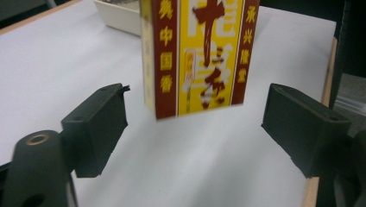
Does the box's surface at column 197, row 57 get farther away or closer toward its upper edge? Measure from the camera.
Closer
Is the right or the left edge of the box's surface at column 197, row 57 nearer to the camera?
Left
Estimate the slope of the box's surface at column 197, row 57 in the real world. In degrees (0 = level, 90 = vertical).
65 deg
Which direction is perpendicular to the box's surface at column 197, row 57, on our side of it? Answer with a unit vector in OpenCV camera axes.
x=0.41, y=0.34, z=-0.85
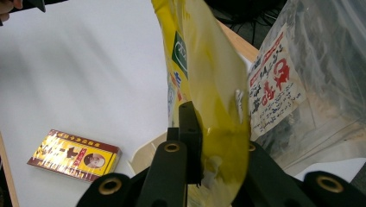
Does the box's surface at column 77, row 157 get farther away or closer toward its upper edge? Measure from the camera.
Farther away
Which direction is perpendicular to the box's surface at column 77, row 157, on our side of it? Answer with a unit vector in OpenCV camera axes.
x=0.06, y=-0.56, z=-0.83
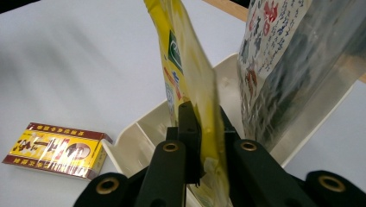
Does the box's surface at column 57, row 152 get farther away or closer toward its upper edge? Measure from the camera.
Farther away
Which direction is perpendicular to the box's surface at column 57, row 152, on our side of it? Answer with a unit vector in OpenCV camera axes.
x=-0.07, y=-0.57, z=-0.82
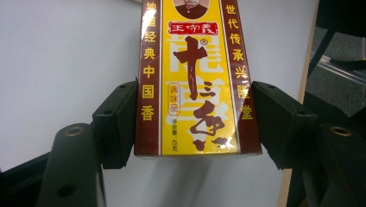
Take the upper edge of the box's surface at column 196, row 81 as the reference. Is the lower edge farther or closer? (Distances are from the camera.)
Closer
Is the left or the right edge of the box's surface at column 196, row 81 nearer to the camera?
Left
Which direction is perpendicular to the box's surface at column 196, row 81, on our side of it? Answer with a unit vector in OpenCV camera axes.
x=0.09, y=-0.33, z=-0.94
